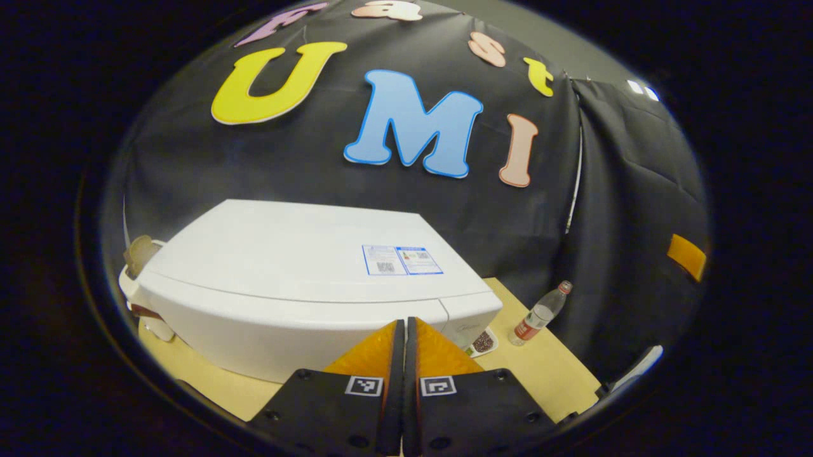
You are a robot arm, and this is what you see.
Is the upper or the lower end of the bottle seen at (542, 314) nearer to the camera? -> Upper
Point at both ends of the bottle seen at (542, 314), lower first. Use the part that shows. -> (511, 342) and (569, 282)
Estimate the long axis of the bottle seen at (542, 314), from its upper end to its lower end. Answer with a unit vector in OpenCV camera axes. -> x=-0.26, y=0.88, z=0.39
